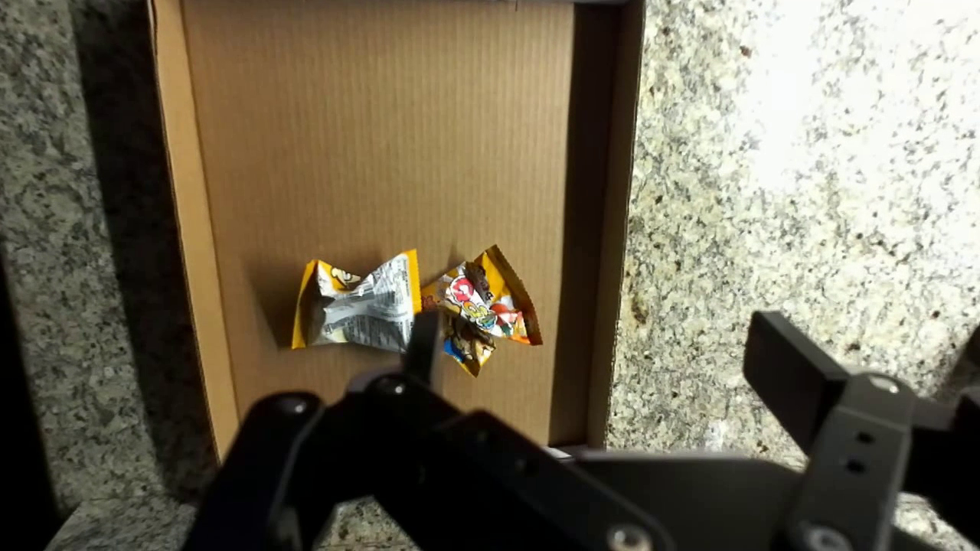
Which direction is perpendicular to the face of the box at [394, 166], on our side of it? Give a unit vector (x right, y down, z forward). x=0.16, y=0.28, z=-0.95
